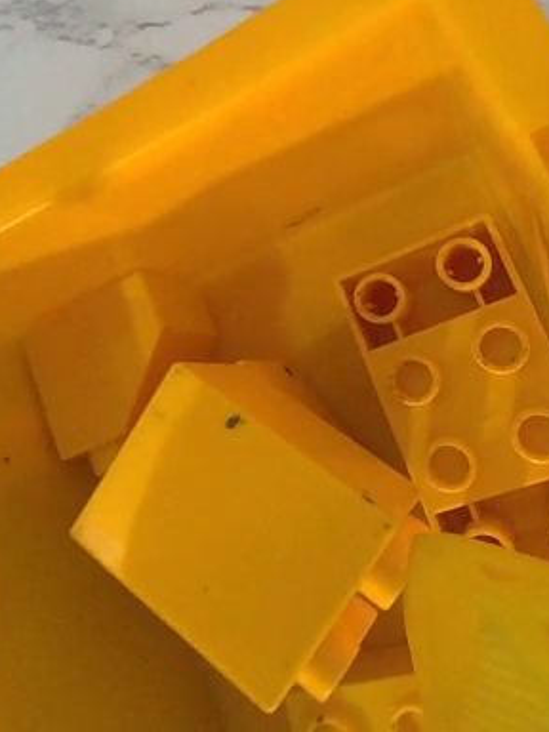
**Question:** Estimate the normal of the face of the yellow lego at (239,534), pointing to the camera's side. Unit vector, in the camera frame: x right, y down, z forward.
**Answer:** (-0.16, 0.04, -0.99)

